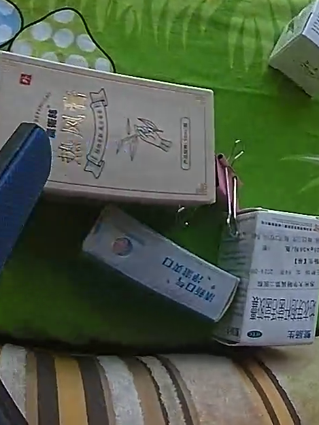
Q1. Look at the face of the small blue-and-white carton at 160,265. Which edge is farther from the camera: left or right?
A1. right

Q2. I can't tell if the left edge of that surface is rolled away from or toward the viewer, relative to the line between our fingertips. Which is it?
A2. toward

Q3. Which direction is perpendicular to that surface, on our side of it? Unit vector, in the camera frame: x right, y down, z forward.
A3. [0.33, -0.06, -0.94]

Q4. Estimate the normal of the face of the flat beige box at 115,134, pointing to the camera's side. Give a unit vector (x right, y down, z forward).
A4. [0.36, -0.06, -0.93]

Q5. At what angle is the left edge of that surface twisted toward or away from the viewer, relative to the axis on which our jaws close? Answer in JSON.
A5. {"direction": "toward", "degrees": 26}

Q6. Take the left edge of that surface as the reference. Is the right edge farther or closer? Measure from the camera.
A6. farther

